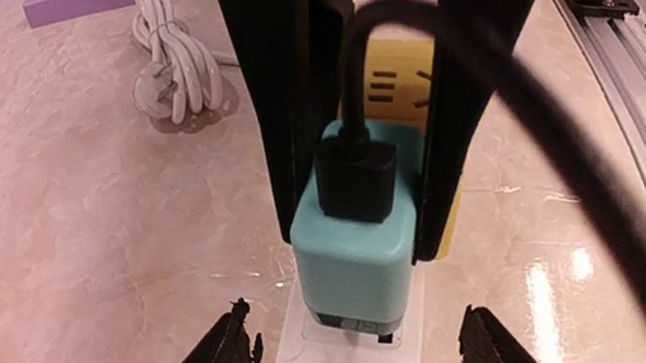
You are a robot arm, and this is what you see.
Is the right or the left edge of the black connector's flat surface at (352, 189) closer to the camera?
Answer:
right
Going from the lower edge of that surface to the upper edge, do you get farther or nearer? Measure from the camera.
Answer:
nearer
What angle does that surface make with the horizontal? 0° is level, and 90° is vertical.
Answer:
86 degrees
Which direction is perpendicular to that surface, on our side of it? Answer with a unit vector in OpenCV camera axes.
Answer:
x=-0.27, y=0.70, z=-0.66
